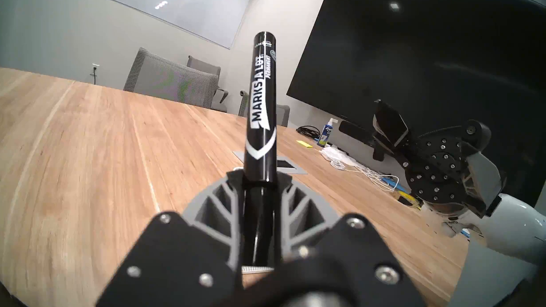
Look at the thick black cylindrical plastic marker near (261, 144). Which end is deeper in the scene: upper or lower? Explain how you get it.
Ends: upper (266, 31); lower (256, 265)
Axis, lower to upper (right, down, forward): (0.02, -0.92, 0.39)
Result: upper
